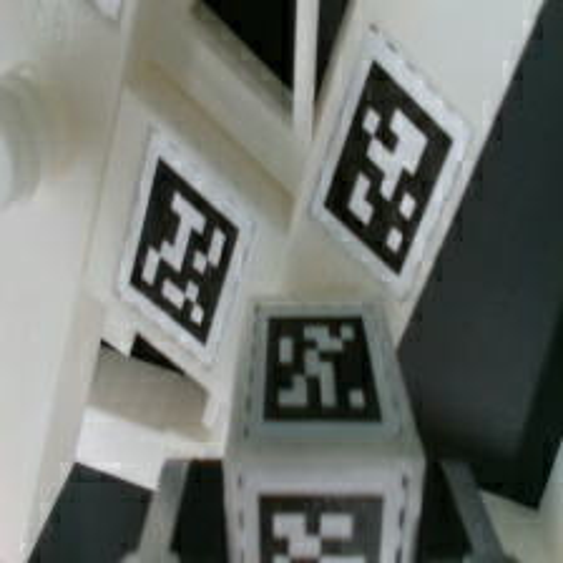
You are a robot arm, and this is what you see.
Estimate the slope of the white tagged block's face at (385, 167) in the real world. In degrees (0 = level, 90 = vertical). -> 3°
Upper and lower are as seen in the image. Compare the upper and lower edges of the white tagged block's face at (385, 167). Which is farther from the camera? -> Lower
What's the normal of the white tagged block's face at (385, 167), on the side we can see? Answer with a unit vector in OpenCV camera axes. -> [-0.07, 0.38, -0.92]
